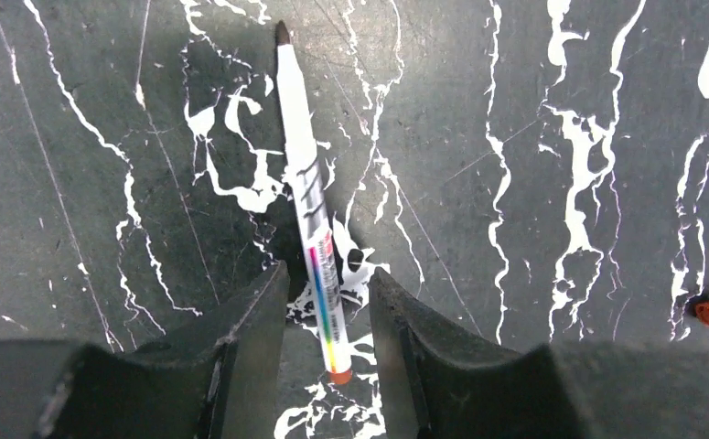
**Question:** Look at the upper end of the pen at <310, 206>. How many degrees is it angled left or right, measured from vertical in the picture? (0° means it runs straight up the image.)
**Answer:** 10° left

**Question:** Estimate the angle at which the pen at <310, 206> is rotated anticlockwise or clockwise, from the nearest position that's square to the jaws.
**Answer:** 10° anticlockwise

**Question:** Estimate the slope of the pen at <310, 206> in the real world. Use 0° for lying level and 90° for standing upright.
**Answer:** 4°

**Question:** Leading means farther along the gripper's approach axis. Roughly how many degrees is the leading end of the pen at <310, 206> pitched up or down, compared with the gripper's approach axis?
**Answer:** 58° up

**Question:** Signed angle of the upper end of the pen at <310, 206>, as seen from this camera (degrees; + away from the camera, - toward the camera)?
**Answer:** -18

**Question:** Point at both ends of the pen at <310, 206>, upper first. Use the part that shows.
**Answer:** <279, 21> and <341, 384>

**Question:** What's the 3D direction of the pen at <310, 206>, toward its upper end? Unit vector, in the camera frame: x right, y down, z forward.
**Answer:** x=-0.13, y=-0.95, z=-0.30

